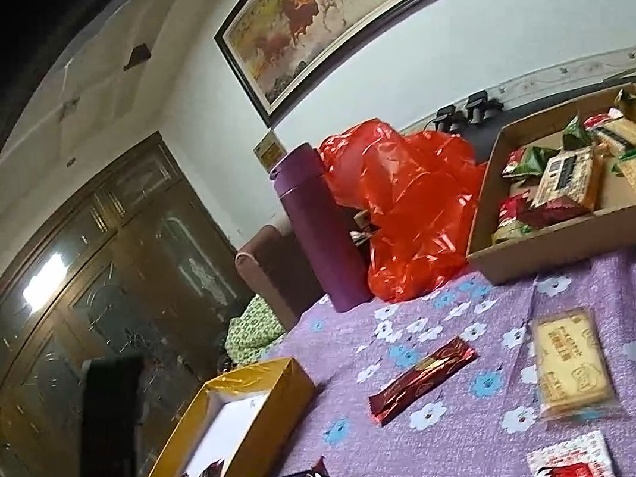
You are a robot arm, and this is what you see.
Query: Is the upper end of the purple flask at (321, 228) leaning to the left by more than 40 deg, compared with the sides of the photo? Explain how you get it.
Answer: Ends: upper (288, 150); lower (358, 305)
Result: No
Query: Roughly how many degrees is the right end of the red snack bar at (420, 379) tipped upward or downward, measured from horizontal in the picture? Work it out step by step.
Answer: Ends: right (470, 343); left (371, 416)
Result: 36 deg up
